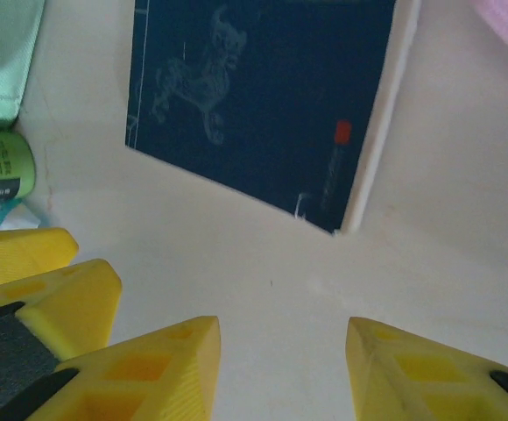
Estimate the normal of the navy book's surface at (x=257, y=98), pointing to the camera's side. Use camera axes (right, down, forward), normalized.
x=-0.62, y=0.14, z=-0.77
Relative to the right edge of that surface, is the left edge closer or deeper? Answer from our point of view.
Deeper
